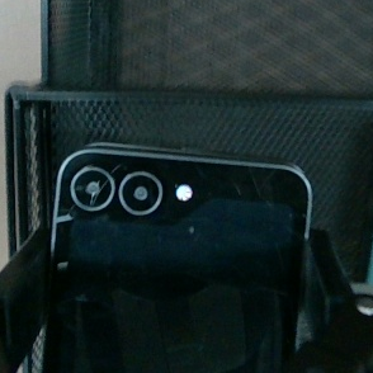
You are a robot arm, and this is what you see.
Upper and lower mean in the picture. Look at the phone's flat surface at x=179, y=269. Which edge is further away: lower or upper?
the lower edge
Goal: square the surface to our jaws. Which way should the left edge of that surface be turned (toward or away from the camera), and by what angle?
turn it away from the camera by 3°
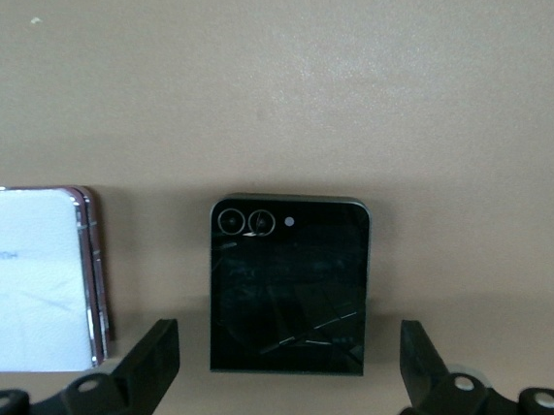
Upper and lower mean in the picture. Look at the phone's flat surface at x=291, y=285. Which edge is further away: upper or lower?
the lower edge
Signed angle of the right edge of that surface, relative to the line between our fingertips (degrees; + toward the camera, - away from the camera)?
-1
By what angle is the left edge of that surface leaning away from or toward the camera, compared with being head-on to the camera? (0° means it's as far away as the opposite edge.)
away from the camera by 3°
